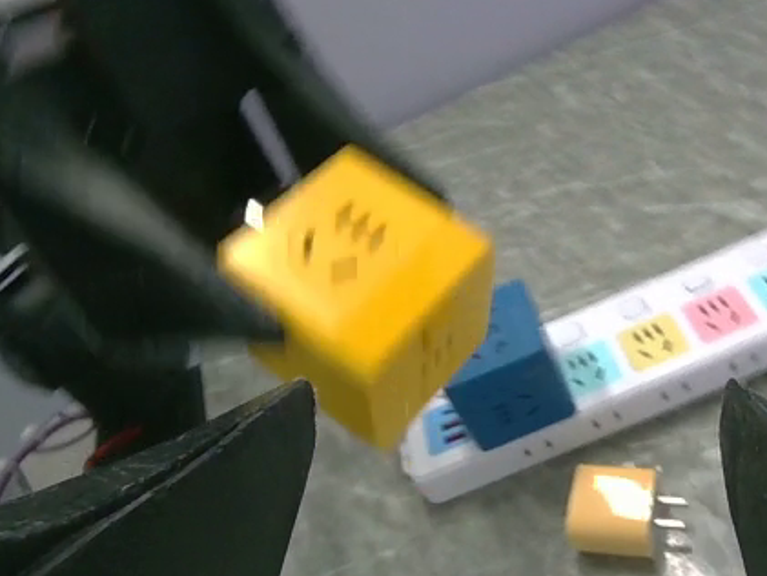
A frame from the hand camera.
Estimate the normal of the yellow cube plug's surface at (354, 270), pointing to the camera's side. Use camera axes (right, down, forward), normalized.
x=-0.02, y=-0.53, z=-0.85
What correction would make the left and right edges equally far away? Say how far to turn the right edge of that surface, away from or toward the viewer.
turn it 3° away from the viewer
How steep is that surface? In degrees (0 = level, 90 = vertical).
29°
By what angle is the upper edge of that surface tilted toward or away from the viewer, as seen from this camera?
33° away from the viewer
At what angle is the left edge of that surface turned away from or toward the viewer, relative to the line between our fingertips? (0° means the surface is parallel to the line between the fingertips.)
10° toward the viewer
